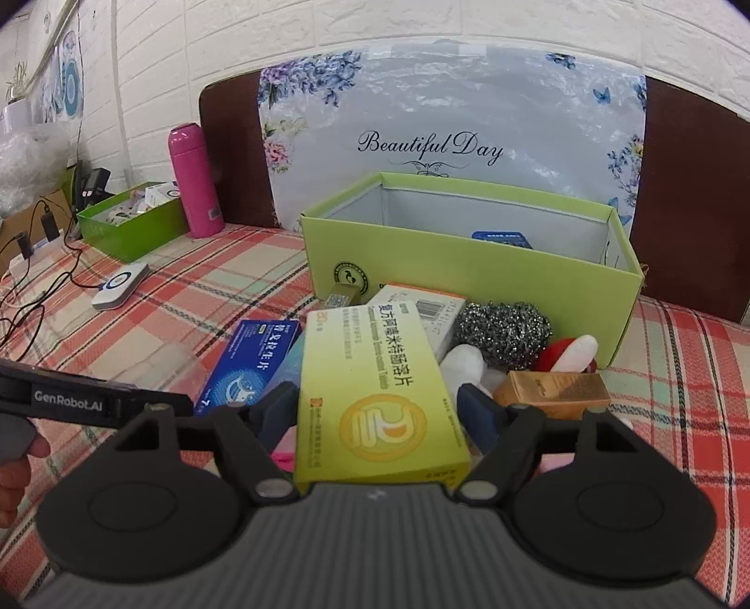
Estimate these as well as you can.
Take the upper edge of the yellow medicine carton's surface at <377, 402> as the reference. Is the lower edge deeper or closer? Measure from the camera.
Closer

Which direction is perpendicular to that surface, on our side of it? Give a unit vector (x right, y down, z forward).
(-0.08, -0.83, -0.55)

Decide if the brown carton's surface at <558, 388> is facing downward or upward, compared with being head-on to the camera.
Up

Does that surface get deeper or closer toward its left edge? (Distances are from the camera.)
Closer

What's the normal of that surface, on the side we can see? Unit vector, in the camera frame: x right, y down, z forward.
(0.18, -0.71, -0.68)

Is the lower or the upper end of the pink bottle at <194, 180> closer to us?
Upper

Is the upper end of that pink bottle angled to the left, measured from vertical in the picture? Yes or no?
Yes

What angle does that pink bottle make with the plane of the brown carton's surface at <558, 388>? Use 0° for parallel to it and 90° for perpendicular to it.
74 degrees

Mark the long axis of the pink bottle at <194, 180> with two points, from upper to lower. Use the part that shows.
<182, 124> and <209, 236>

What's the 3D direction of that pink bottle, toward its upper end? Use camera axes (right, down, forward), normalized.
(-0.07, -0.80, -0.59)

